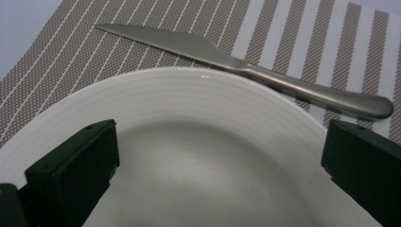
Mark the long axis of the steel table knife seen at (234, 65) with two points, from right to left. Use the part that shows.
(387, 120) and (96, 16)

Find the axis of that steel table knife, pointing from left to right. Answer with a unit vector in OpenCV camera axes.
(0.93, 0.36, -0.10)

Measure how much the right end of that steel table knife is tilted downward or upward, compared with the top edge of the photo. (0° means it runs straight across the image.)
20° downward

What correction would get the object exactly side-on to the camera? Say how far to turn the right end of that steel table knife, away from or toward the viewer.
turn it 3° away from the viewer

